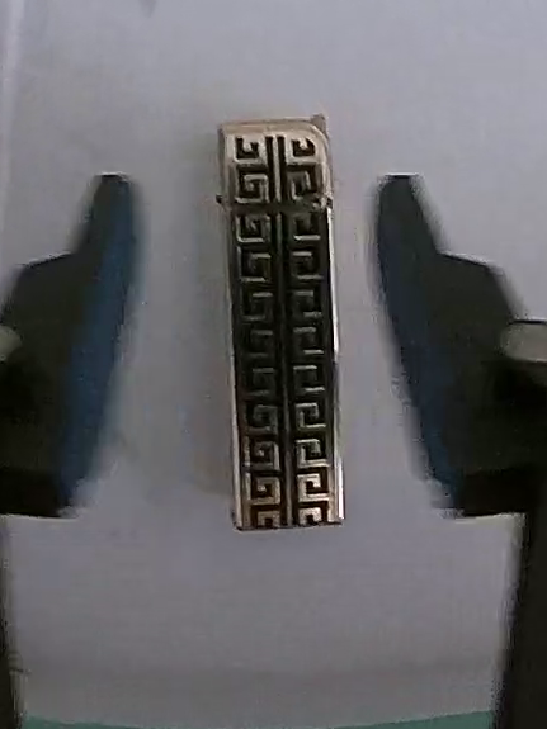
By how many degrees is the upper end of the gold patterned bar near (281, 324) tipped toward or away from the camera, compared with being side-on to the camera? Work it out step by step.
Ends: upper (274, 119); lower (288, 528)
Axis, lower to upper (right, down, forward): (-0.04, -0.98, -0.19)
Result: Toward the camera by 9°.
